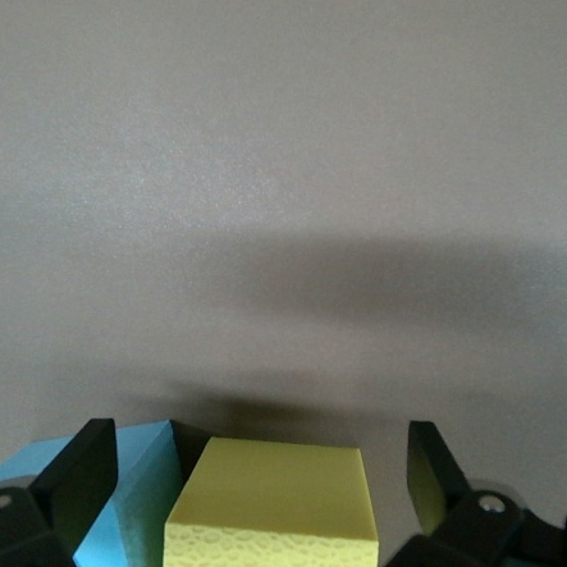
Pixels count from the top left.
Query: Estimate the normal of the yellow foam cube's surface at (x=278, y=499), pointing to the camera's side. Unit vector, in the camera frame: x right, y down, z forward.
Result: (0.08, -0.99, -0.10)
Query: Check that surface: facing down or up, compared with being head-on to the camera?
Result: Up
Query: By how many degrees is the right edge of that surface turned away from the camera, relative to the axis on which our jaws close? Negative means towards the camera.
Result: 6
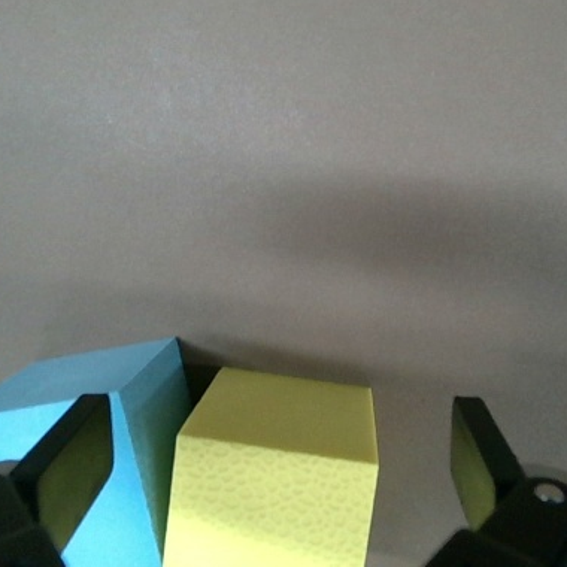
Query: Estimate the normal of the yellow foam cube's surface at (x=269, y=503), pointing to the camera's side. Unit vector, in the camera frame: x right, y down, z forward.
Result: (-0.08, 0.15, -0.99)
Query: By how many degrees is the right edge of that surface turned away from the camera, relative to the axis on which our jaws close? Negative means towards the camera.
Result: -1
